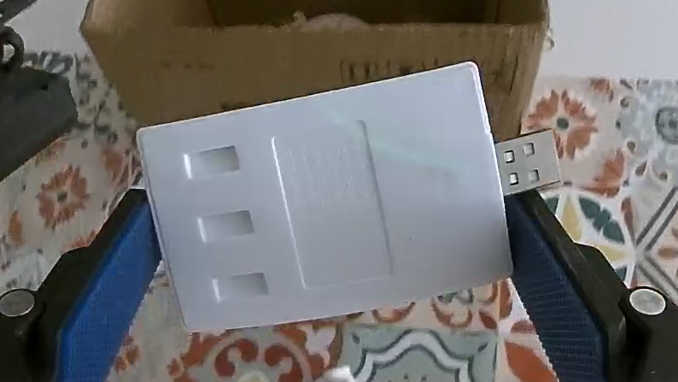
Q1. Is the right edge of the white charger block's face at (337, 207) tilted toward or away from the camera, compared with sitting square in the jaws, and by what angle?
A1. Toward by 4 degrees.

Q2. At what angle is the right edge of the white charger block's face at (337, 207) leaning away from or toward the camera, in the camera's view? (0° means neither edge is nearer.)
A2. Toward by 3 degrees.

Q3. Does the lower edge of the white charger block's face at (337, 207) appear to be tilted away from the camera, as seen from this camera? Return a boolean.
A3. True

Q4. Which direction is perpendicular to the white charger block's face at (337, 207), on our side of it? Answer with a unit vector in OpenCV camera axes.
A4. [-0.04, 0.15, -0.99]

